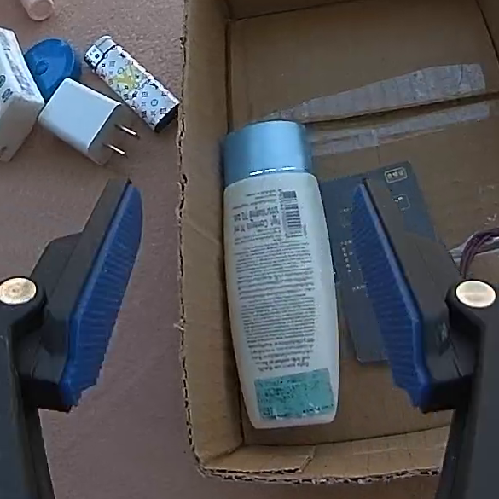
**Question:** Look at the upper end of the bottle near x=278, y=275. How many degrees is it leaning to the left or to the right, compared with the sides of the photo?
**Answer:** 7 degrees left

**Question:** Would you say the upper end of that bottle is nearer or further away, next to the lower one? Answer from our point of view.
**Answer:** further away

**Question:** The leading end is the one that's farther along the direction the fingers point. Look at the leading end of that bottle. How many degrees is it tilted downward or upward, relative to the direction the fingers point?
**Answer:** 39 degrees up

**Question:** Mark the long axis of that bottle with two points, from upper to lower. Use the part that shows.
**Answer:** x=258, y=122 and x=297, y=427

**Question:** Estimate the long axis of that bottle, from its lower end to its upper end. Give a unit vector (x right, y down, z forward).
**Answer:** [-0.10, -0.96, 0.25]

